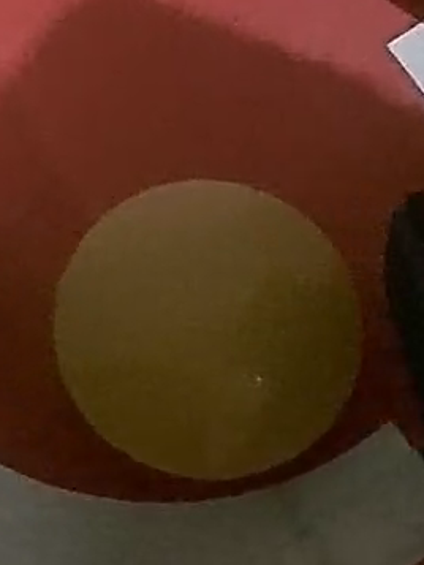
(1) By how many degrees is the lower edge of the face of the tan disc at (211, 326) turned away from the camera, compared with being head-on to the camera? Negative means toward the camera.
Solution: -6
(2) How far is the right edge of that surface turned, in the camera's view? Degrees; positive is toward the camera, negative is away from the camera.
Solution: -6
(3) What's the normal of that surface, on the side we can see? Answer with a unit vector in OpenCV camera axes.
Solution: (0.11, -0.15, -0.98)
